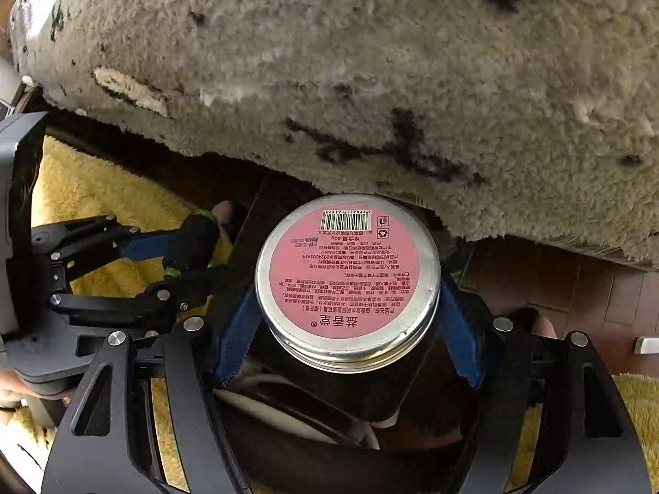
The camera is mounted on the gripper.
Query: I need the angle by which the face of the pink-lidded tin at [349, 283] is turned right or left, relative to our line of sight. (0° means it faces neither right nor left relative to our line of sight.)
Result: Left by 7°.
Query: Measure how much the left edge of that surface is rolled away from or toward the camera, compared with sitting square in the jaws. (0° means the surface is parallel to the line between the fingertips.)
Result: Away from the camera by 8°.
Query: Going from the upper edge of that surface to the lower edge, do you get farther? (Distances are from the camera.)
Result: No.
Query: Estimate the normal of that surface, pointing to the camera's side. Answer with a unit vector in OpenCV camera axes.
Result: x=-0.17, y=-0.49, z=-0.86
